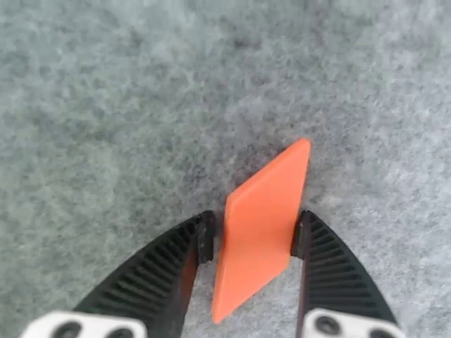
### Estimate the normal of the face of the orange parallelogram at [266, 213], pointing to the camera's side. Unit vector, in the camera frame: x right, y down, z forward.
x=0.23, y=0.24, z=-0.94

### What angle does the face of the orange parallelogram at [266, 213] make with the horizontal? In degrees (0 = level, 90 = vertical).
4°.

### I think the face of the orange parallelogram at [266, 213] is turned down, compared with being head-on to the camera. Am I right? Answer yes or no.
Yes.

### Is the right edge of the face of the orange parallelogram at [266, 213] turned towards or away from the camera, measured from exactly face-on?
Away.

